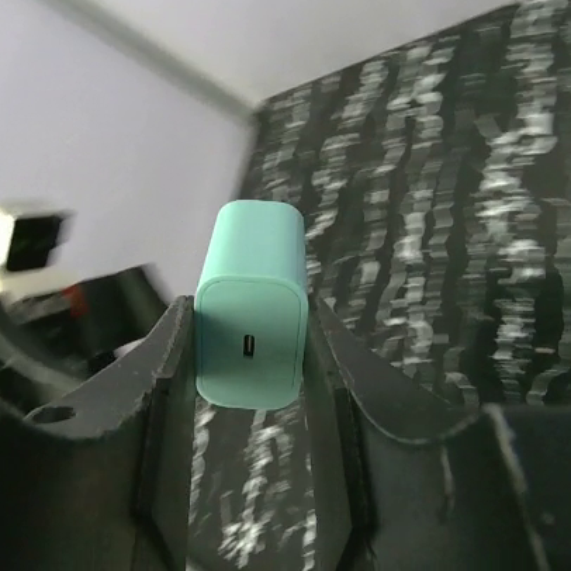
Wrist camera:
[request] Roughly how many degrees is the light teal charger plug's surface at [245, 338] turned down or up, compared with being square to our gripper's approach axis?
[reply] 26° up
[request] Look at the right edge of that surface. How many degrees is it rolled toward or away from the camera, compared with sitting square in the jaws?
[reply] 3° toward
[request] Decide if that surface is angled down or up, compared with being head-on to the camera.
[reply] down
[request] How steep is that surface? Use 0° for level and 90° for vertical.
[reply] 66°
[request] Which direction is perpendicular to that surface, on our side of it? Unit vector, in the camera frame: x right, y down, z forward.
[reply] (-0.02, 0.48, -0.88)
